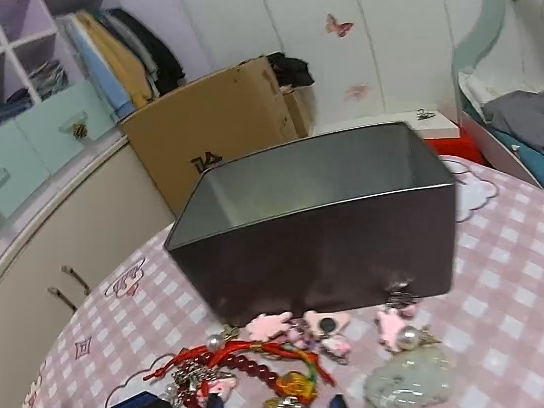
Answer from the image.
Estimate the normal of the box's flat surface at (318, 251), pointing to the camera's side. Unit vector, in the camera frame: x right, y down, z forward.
x=-0.06, y=0.51, z=-0.86
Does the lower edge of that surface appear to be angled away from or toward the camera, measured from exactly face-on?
away from the camera
